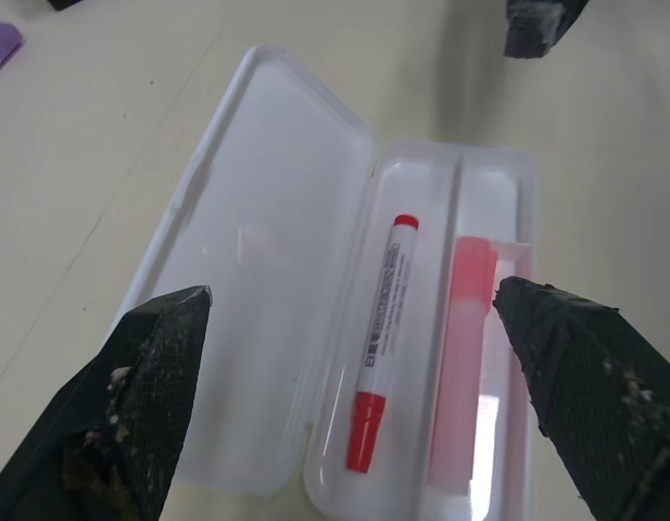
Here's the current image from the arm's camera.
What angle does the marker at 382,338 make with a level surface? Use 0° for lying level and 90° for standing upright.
1°.
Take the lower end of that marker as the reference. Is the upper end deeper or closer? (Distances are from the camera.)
Deeper.
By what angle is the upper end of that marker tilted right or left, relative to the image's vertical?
Right by 11°.
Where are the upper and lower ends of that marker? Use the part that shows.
406,214 and 355,471
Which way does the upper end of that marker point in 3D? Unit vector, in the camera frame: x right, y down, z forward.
x=0.23, y=-0.86, z=0.45
